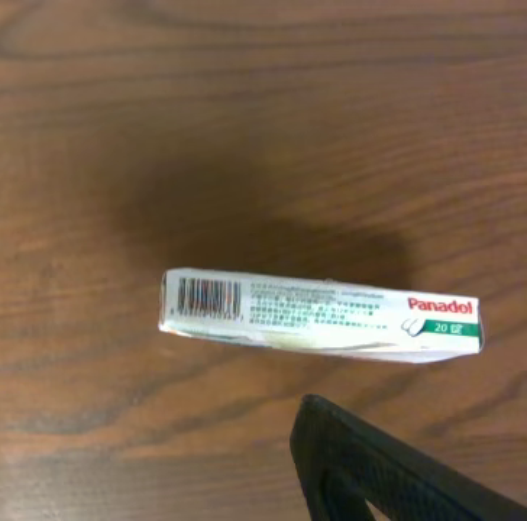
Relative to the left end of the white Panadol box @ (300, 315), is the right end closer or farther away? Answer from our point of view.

farther away

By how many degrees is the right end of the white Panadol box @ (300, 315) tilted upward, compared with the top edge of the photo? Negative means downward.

-8

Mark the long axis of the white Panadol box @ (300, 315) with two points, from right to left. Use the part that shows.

(482, 342) and (161, 295)

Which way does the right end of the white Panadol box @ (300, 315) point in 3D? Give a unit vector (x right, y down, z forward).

[0.97, 0.13, 0.21]

